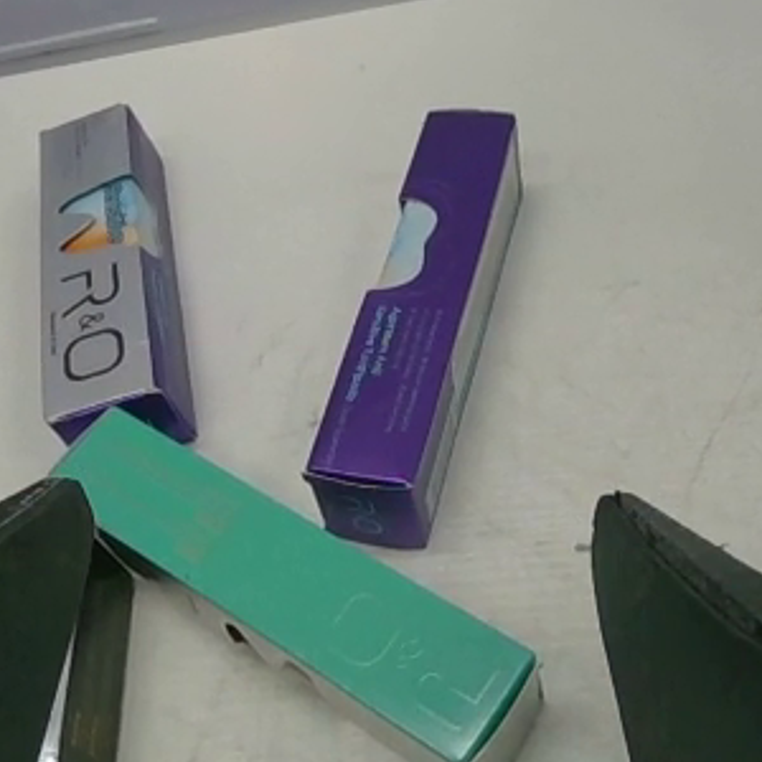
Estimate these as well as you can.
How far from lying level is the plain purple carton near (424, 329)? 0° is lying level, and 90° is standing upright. 0 deg
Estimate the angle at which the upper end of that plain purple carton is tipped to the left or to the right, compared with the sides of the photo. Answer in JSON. {"direction": "right", "degrees": 17}
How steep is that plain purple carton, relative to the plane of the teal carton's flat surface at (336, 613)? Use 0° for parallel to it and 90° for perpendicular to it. 2 deg
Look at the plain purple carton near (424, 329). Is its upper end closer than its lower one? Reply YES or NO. NO
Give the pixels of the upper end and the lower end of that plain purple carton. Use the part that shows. (490, 110) and (360, 541)
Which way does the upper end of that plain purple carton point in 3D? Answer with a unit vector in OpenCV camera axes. x=0.26, y=-0.80, z=0.54
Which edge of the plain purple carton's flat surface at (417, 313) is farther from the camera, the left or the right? left
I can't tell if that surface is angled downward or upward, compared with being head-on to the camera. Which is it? up
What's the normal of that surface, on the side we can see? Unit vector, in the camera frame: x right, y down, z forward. x=-0.16, y=-0.58, z=-0.80
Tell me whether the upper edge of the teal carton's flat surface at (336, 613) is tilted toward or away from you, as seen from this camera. away
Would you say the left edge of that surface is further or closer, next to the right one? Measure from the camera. further
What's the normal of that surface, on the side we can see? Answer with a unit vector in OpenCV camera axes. x=-0.20, y=-0.55, z=-0.81
